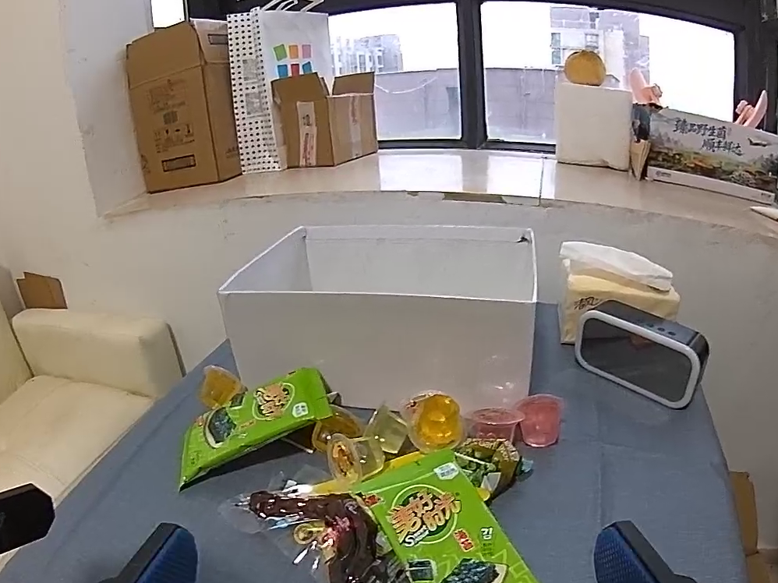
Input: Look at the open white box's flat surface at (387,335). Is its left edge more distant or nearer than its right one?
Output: more distant
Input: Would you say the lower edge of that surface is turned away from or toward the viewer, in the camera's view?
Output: away from the viewer
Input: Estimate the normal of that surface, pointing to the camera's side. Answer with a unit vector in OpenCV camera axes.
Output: x=-0.25, y=0.41, z=-0.88
